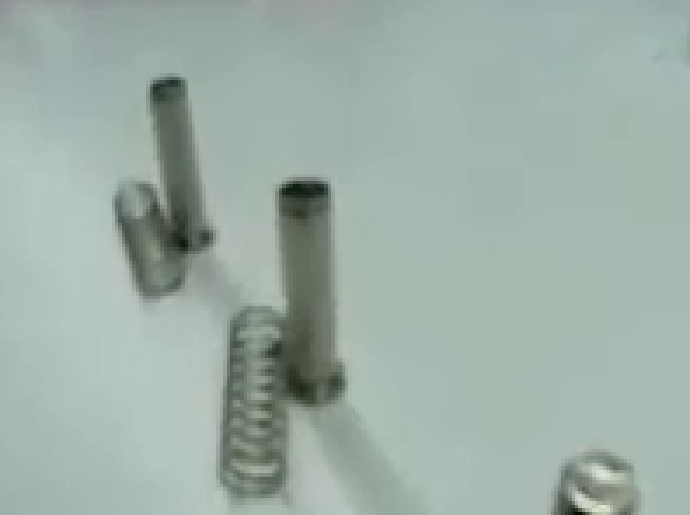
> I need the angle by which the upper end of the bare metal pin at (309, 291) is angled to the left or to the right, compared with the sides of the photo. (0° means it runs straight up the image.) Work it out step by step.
Ends: upper (302, 179); lower (316, 402)
Result: Left by 4°
